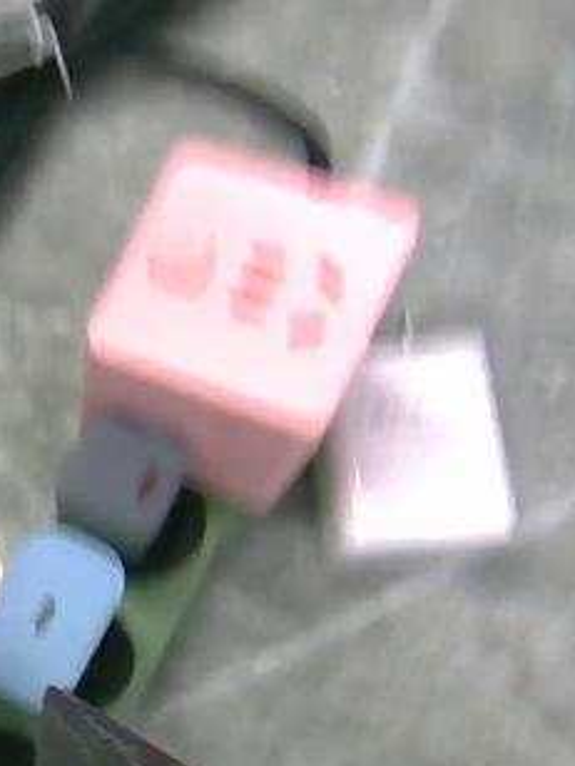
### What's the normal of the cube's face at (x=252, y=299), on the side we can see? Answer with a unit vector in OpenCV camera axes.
(0.20, -0.39, -0.90)

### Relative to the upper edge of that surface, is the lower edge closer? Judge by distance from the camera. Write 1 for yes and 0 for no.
1

